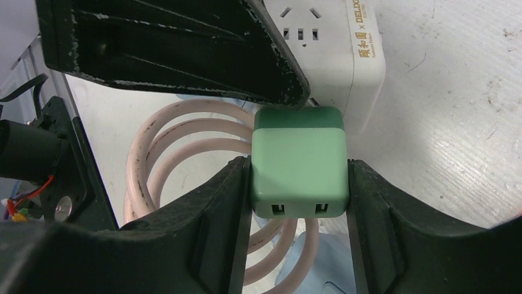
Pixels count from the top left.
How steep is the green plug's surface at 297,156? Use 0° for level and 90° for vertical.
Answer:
28°
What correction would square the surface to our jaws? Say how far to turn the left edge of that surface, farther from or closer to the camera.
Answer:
0°
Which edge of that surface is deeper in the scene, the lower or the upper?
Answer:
the upper edge
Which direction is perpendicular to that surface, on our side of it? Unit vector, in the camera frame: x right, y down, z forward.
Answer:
(-0.12, -0.43, -0.89)
